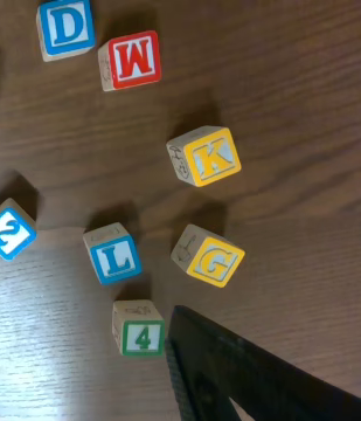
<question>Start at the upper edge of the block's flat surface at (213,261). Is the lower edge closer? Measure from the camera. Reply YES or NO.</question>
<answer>NO</answer>
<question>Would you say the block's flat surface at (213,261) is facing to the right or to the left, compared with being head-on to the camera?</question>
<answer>Right.</answer>
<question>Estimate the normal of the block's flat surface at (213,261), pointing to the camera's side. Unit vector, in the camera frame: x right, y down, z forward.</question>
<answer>[0.36, 0.24, -0.90]</answer>
